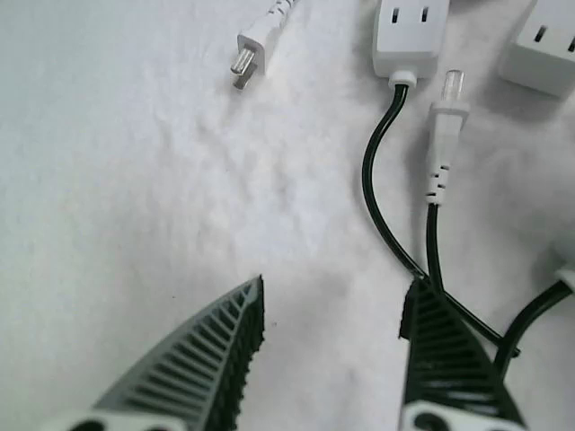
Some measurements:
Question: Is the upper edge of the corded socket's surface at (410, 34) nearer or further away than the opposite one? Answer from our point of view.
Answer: Further away

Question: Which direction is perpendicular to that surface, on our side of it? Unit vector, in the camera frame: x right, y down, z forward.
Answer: [-0.26, -0.16, -0.95]

